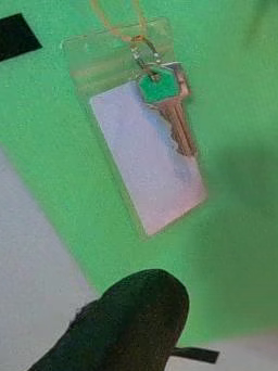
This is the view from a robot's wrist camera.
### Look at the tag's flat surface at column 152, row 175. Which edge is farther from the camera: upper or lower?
lower

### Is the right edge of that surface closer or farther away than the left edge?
farther away

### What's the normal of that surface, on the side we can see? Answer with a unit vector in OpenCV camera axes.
(0.50, 0.17, -0.85)

